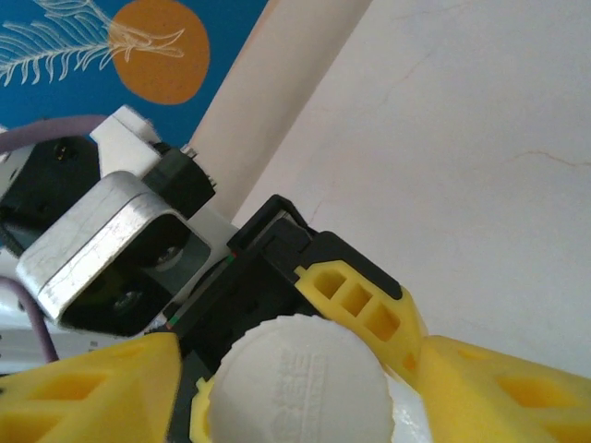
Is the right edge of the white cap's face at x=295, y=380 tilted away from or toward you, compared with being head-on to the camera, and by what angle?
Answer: 7 deg toward me
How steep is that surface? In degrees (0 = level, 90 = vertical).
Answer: 40 deg
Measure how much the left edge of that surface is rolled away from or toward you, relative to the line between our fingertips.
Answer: 7 deg away from me
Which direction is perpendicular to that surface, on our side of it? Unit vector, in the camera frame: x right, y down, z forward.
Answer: x=-0.12, y=-0.45, z=-0.88
